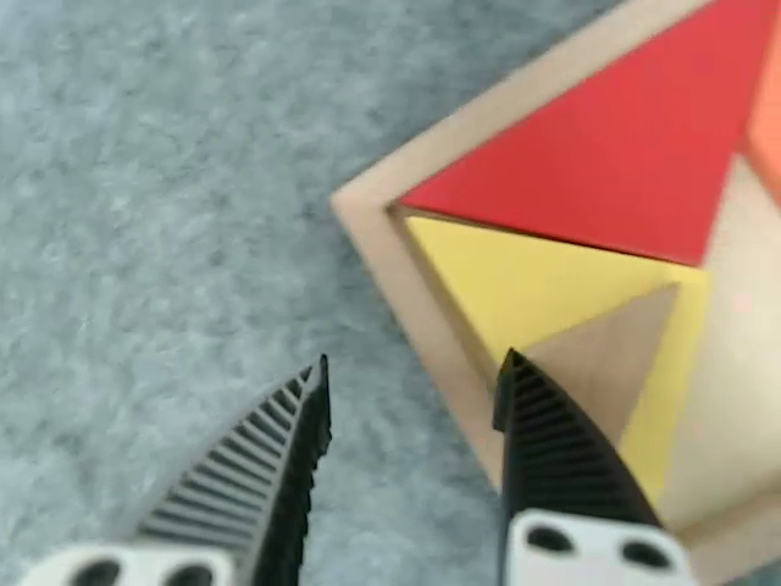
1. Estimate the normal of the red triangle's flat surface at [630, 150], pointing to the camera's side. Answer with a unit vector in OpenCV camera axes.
(-0.18, 0.00, -0.98)
